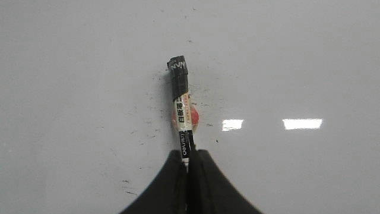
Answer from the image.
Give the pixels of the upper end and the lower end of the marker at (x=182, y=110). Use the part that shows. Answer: (x=176, y=56) and (x=188, y=165)
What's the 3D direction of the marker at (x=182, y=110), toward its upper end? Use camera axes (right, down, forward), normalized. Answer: [-0.12, -0.98, 0.14]
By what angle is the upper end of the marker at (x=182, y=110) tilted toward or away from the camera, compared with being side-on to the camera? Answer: Away by 8 degrees.
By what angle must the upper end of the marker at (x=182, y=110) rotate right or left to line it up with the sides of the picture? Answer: Turn it right by 7 degrees.
